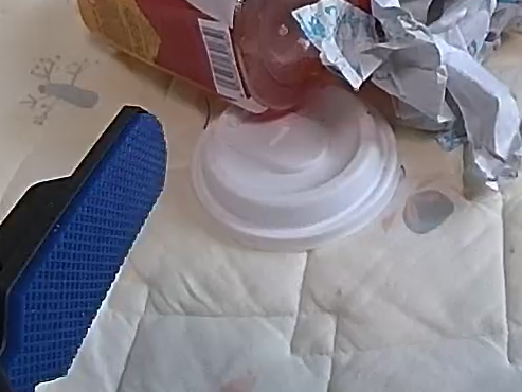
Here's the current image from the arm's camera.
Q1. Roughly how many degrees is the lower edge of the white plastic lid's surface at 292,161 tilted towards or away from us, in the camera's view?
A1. towards by 37°

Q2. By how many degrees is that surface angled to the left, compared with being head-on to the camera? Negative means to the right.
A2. 11

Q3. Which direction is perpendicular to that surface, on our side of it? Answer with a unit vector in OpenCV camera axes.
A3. x=-0.19, y=-0.55, z=-0.81

